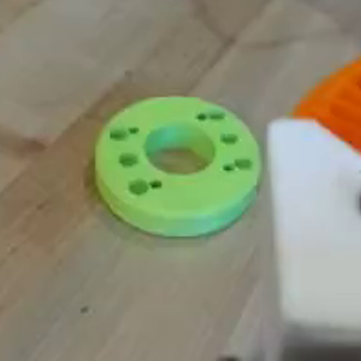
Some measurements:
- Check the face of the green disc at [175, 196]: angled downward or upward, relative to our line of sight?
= up
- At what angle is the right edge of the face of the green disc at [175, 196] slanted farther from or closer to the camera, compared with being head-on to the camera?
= farther by 5 deg
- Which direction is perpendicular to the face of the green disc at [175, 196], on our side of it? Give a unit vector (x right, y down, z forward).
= x=0.08, y=-0.65, z=-0.75
